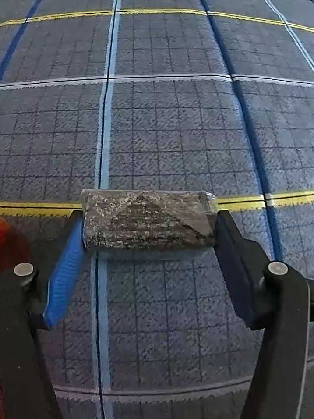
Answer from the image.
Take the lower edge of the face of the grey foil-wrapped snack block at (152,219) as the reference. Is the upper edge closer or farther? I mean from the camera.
farther

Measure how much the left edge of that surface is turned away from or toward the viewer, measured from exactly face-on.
5 degrees toward the viewer

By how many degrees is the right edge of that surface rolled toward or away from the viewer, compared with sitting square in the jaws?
4 degrees away from the viewer

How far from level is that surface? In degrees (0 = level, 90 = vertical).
2 degrees

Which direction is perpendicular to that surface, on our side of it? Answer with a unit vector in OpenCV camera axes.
x=0.10, y=-0.33, z=-0.94

